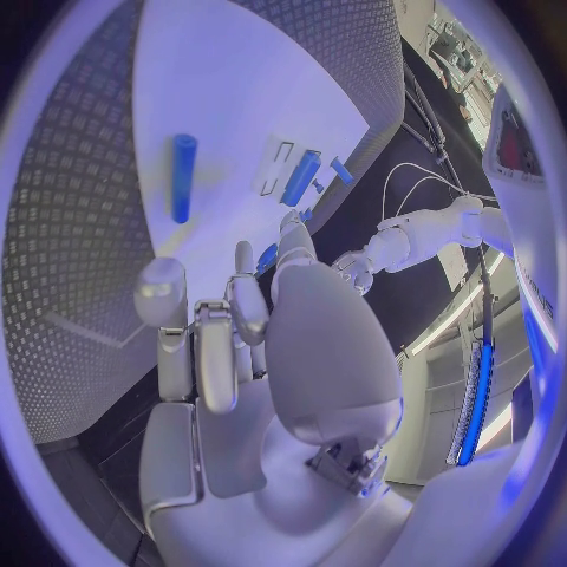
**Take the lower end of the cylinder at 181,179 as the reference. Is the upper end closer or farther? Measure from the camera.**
closer

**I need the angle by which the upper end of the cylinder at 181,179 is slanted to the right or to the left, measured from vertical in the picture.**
right by 3 degrees

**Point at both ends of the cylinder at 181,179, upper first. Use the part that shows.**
185,134 and 180,223

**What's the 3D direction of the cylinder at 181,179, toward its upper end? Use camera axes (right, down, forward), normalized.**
x=0.47, y=-0.47, z=-0.75

